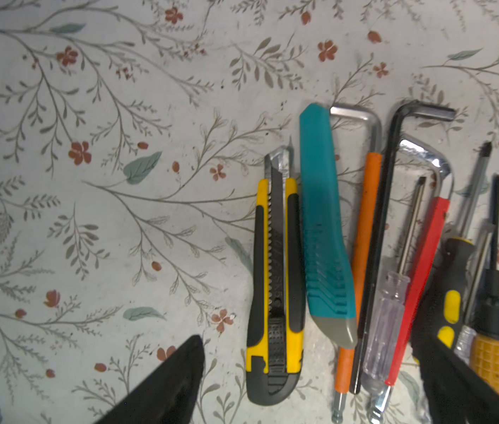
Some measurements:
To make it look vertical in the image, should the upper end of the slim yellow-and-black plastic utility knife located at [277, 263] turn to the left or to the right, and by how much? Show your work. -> Ends: upper [278, 147]; lower [276, 404]
Result: 0 degrees
